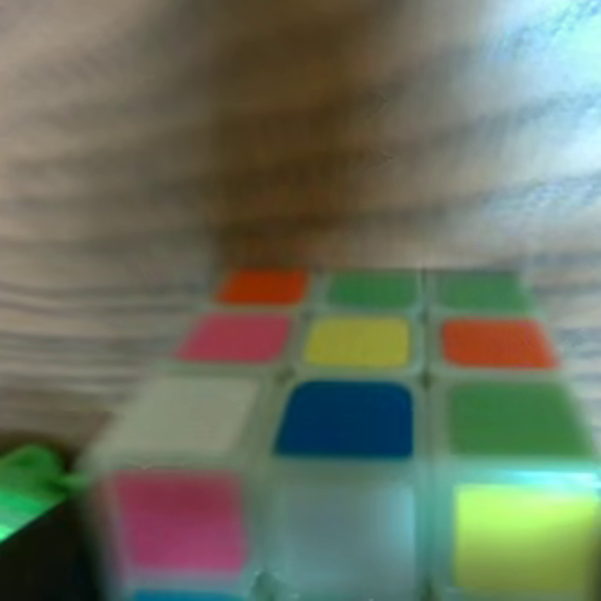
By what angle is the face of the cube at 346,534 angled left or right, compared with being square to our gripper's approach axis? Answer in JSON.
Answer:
{"direction": "left", "degrees": 1}
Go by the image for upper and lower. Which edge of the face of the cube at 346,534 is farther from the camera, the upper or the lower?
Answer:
lower
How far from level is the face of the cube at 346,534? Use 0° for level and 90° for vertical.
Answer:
5°
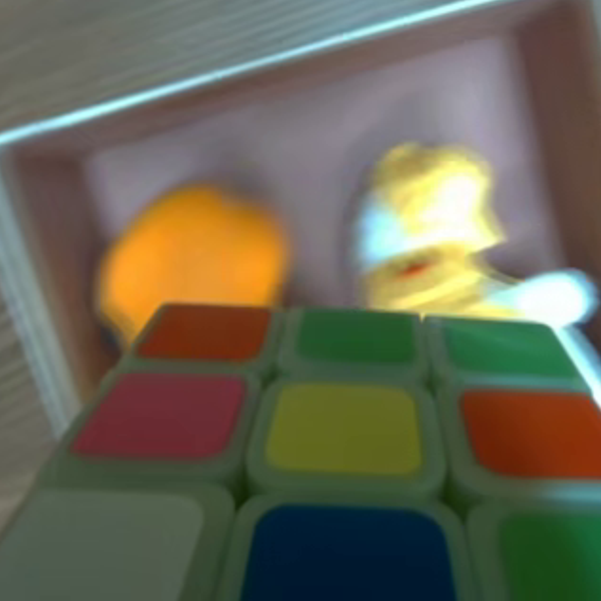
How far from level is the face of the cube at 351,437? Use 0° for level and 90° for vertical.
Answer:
73°
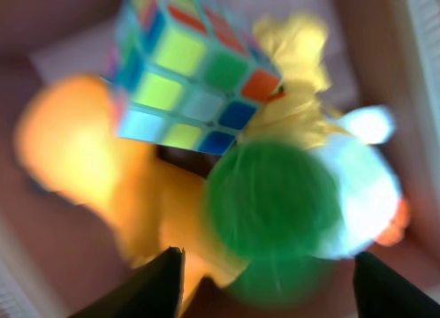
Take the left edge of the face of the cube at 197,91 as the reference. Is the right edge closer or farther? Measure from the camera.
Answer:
farther
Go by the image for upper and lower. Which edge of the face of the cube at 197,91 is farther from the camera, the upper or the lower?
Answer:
lower
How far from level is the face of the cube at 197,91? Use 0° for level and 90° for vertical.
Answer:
41°
